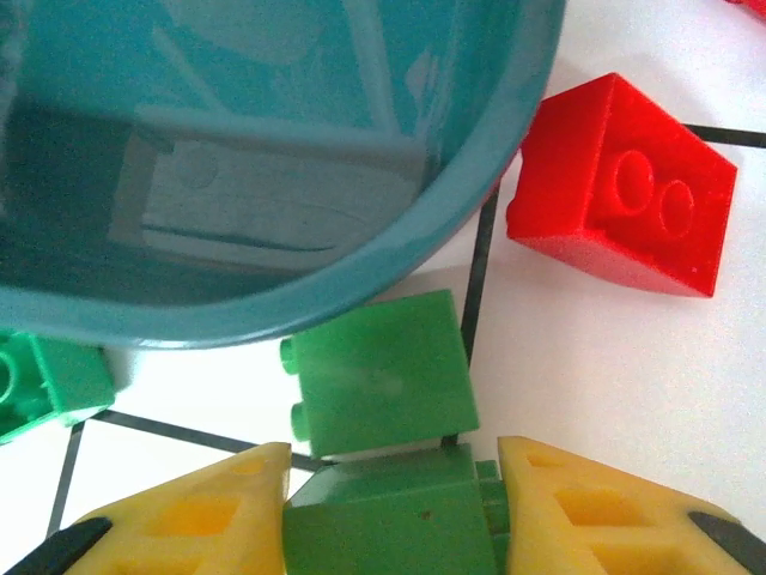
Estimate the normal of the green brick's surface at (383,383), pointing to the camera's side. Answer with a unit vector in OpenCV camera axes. x=-0.13, y=-0.09, z=-0.99
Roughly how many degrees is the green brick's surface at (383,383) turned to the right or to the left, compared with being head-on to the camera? 7 degrees left
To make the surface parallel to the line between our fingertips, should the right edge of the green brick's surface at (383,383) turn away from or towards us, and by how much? turn it 7 degrees away from us
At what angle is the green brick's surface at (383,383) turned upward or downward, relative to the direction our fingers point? 31 degrees up
